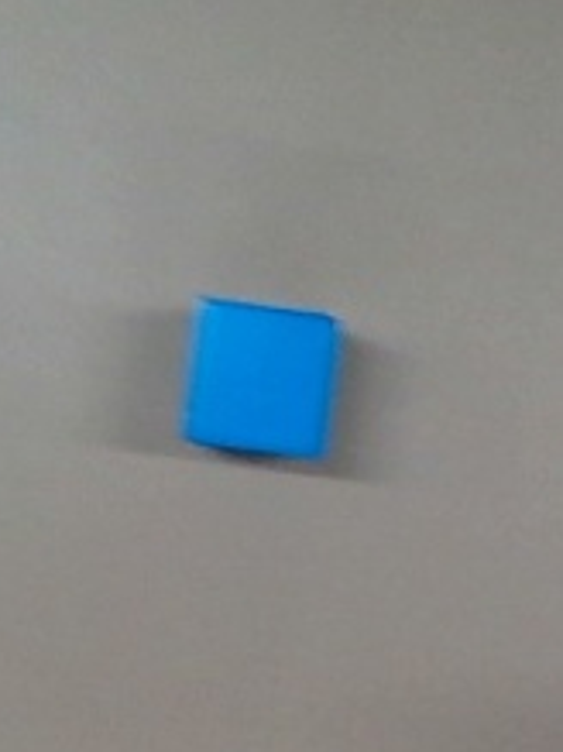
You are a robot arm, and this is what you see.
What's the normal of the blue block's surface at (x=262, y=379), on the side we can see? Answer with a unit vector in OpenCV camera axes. (0.04, -0.02, -1.00)
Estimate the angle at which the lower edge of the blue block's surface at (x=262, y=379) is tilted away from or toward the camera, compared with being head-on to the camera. 1 degree toward
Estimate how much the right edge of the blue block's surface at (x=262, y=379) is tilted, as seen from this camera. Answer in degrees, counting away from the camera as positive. 2
